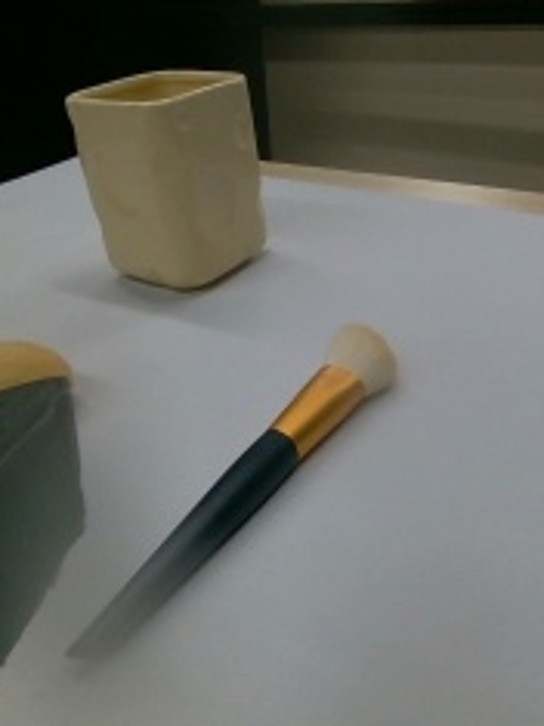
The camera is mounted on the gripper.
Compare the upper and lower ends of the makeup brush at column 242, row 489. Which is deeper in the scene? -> Upper.
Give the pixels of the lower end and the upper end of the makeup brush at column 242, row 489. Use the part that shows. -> column 79, row 663 and column 383, row 339
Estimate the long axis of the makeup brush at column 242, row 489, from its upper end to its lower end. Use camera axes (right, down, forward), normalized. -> x=-0.59, y=0.55, z=-0.59
